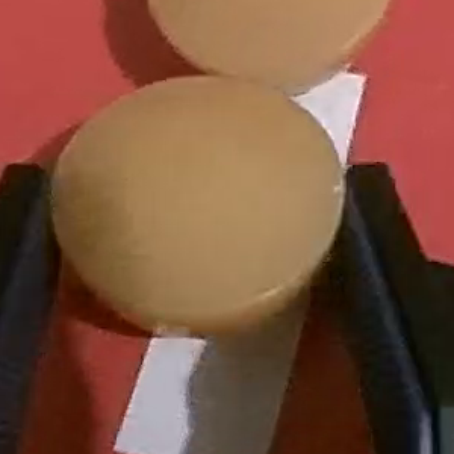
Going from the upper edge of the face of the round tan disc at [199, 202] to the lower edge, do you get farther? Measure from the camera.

No

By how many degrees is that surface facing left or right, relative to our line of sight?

Left by 6 deg

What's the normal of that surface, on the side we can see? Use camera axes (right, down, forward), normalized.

x=-0.06, y=-0.44, z=-0.89

